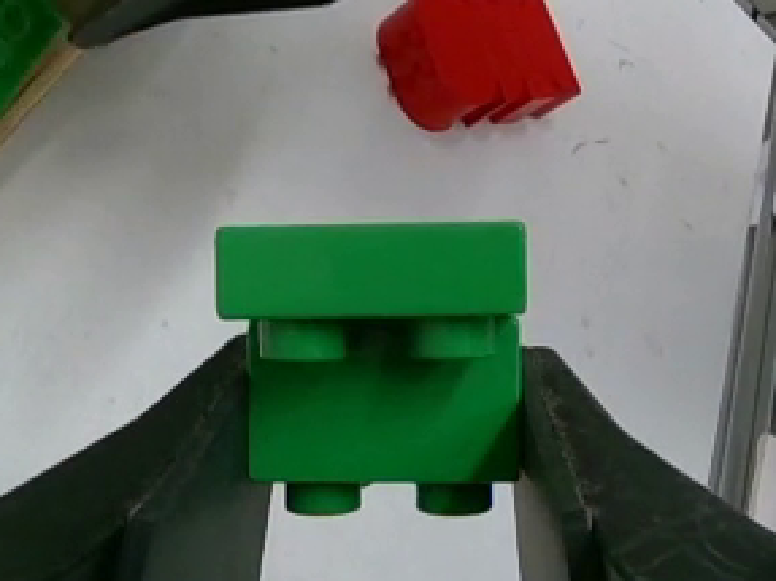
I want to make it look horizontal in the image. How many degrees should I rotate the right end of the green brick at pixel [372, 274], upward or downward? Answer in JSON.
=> {"turn": "up", "degrees": 1}
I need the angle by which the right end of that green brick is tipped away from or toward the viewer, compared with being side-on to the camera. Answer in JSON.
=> {"direction": "toward", "degrees": 6}
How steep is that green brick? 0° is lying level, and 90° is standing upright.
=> 40°
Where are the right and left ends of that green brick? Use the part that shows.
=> [525, 276] and [217, 271]
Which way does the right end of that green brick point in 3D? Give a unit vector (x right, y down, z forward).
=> x=1.00, y=0.01, z=-0.09
